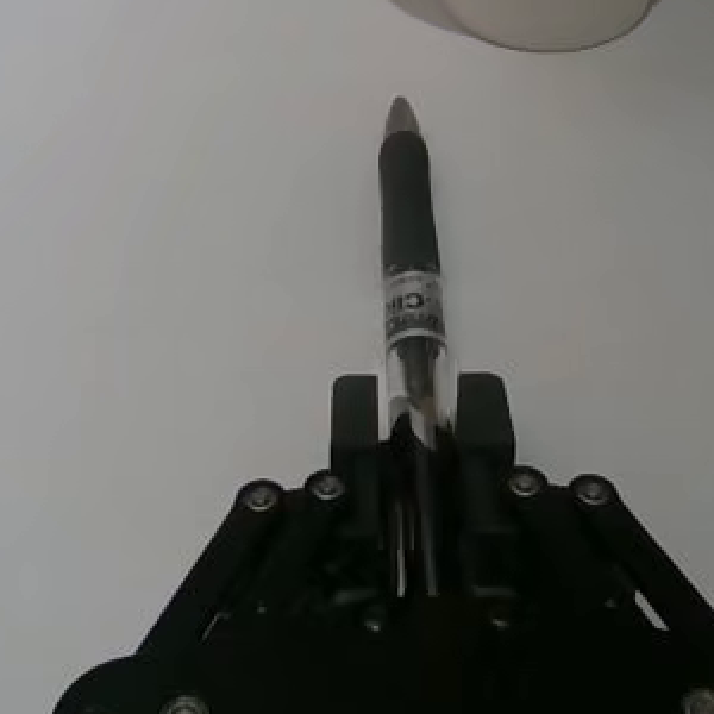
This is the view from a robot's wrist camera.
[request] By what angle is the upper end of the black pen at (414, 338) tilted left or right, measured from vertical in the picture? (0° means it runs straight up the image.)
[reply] 3° left
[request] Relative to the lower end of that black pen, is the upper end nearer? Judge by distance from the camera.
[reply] No
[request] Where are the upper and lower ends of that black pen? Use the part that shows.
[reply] (402, 98) and (426, 594)
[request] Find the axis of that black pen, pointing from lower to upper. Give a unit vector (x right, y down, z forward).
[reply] [0.00, -0.79, 0.61]
